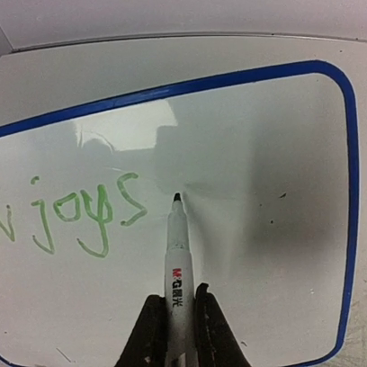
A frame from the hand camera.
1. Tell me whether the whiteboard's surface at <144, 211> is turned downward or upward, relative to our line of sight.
Down.
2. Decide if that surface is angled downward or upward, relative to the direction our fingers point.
Up.
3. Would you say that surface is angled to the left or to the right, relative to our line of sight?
Left.
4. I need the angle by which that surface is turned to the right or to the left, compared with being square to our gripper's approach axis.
Left by 7 deg.
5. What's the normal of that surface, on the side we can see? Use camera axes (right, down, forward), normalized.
[-0.10, 0.35, -0.93]
